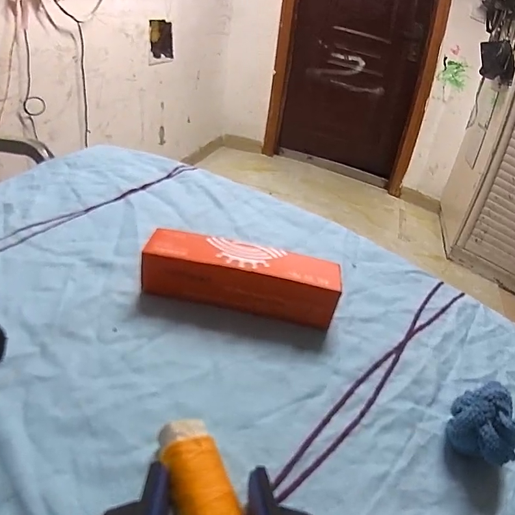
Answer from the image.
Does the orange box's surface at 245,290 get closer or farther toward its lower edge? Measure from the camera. farther
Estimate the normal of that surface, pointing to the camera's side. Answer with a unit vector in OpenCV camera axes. [-0.11, 0.48, -0.87]
